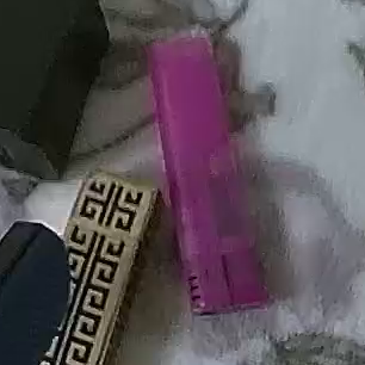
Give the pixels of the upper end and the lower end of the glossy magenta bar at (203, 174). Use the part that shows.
(178, 34) and (233, 313)
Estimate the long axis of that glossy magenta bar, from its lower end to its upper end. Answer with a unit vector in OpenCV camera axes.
[-0.16, -0.92, 0.36]
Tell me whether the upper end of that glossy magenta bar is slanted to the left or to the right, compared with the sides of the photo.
Left
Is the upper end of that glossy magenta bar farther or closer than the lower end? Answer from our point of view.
Farther
